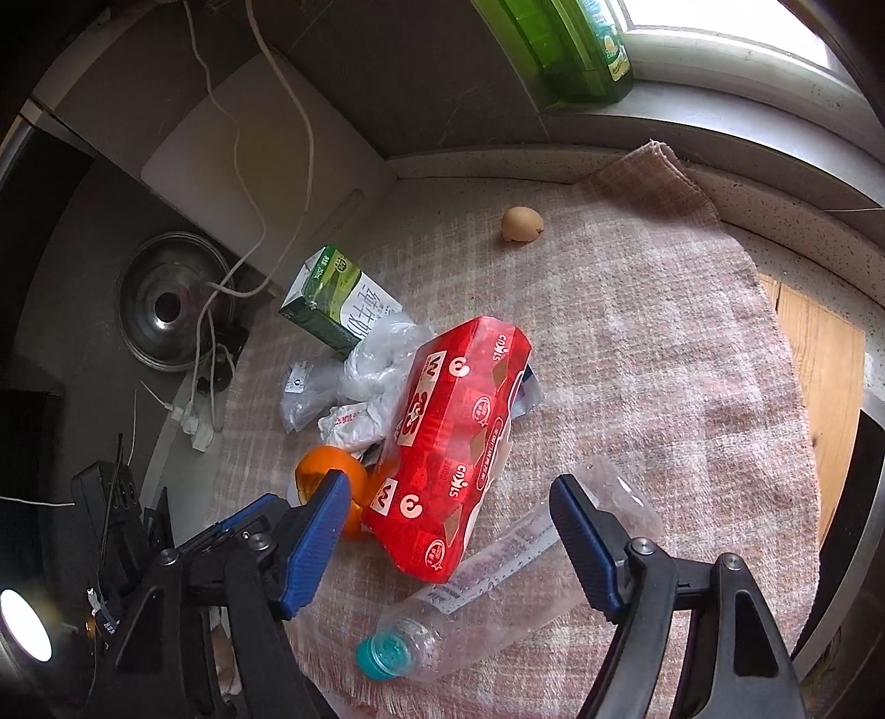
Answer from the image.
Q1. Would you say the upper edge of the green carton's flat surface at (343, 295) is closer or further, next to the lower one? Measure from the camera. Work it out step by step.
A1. Normal (right, down, forward): (0.83, -0.15, -0.54)
Result: further

